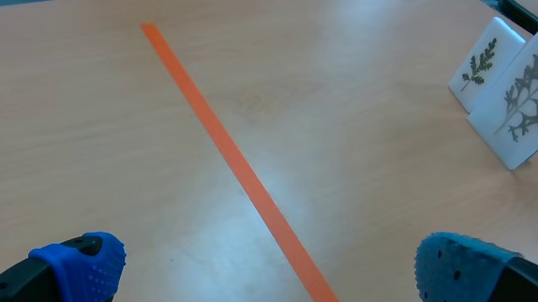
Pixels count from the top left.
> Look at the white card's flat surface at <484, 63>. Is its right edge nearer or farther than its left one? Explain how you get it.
Normal (right, down, forward): (-0.91, -0.02, -0.42)
Result: Nearer.
